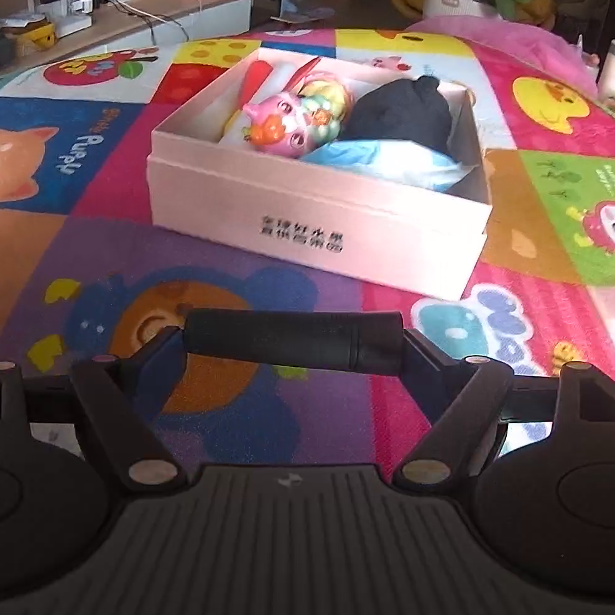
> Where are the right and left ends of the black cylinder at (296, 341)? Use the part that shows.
(410, 346) and (182, 331)
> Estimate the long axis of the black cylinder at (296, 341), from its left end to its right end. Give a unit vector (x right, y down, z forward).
(0.99, 0.06, -0.09)
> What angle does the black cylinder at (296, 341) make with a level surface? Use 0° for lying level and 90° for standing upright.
8 degrees
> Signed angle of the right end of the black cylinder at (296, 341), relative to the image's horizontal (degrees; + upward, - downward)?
-4
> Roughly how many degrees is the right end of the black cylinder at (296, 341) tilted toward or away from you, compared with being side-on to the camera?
6 degrees toward
